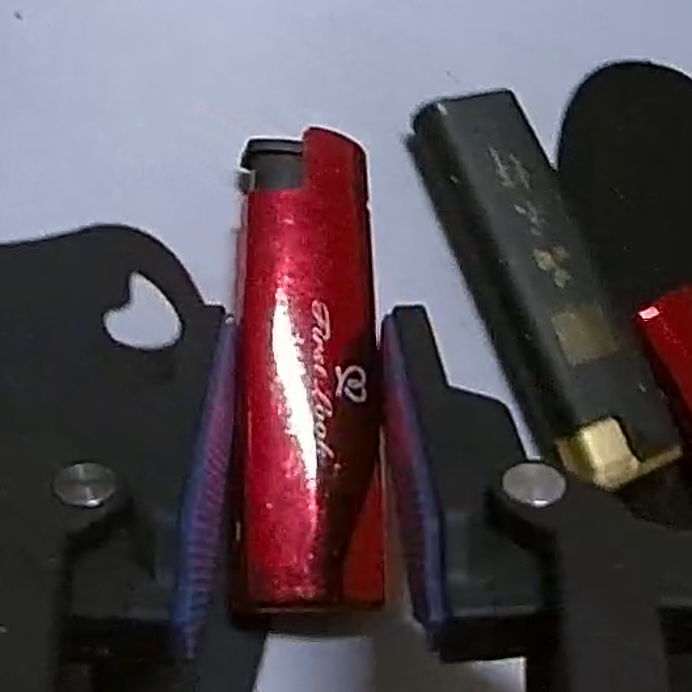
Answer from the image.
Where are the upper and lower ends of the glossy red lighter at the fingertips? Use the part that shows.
(x=307, y=129) and (x=315, y=614)
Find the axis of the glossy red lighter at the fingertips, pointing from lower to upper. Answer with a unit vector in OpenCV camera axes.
(-0.04, -0.94, 0.33)
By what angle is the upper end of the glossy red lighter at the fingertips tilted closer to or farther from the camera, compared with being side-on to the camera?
19 degrees farther from the camera
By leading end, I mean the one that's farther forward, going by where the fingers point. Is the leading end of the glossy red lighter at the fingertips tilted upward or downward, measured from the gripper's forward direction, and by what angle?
40 degrees upward
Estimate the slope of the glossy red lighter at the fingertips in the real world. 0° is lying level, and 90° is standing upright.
0 degrees
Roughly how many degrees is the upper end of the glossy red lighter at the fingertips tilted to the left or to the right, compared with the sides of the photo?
1 degree to the left
